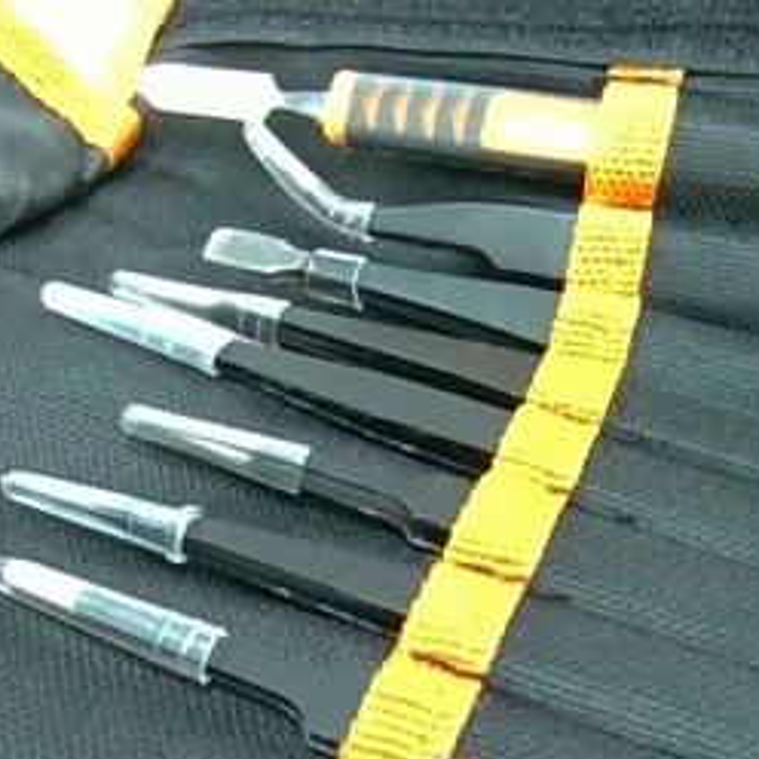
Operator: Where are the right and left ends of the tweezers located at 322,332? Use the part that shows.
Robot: 532,384 and 108,281
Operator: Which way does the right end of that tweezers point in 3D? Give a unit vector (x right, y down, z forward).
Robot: [0.95, 0.24, -0.21]
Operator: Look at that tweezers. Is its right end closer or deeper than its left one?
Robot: closer
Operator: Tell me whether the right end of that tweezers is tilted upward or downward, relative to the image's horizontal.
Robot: down
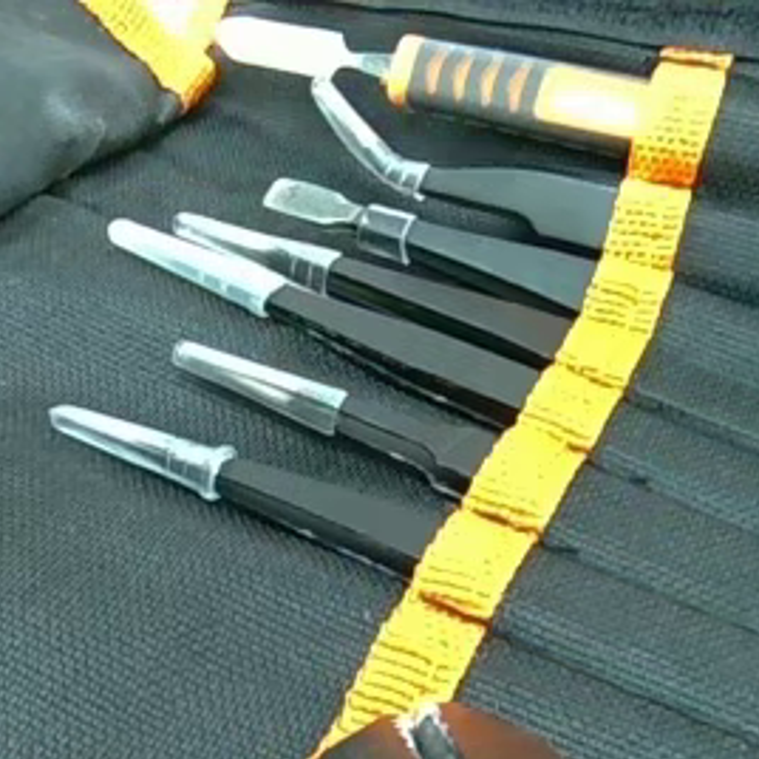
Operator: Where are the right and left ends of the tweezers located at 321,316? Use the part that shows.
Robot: 525,403 and 109,227
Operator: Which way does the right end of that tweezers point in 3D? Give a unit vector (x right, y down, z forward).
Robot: [0.87, 0.37, -0.33]
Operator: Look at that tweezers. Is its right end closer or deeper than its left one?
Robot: closer
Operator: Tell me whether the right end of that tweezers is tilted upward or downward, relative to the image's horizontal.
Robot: down
